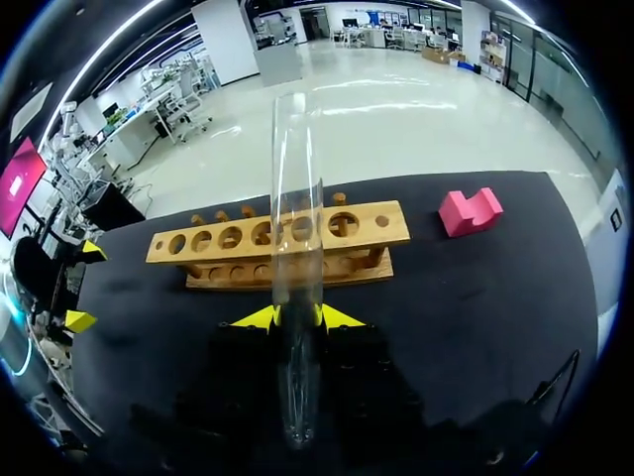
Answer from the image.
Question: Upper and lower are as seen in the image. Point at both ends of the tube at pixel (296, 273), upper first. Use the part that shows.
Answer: (295, 93) and (301, 449)

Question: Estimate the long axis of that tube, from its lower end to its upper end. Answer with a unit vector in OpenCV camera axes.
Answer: [-0.03, -0.99, 0.16]

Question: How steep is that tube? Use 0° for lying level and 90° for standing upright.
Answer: 22°.

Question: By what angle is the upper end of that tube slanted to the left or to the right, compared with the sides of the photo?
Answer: 1° left.

